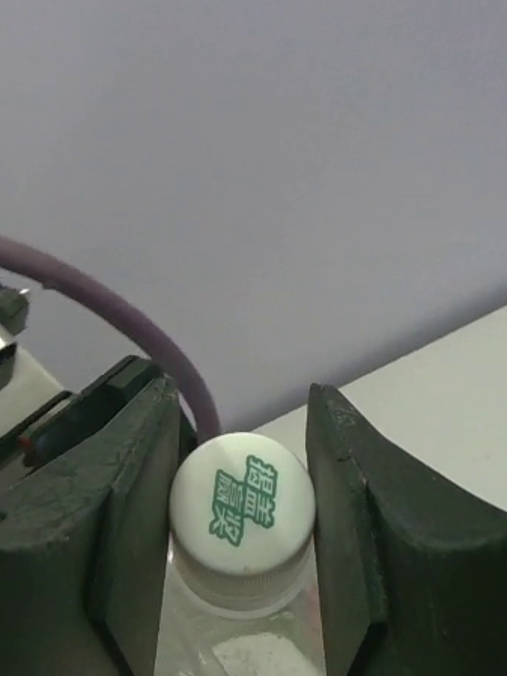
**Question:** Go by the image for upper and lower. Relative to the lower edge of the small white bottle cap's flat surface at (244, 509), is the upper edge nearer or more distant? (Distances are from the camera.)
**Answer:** More distant.

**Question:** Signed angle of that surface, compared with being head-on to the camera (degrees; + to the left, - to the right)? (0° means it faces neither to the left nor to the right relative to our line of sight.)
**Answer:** 1

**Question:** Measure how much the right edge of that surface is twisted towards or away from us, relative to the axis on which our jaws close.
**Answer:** Towards us by 1°.

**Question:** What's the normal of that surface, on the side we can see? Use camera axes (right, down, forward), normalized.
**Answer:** [-0.01, -0.55, -0.84]

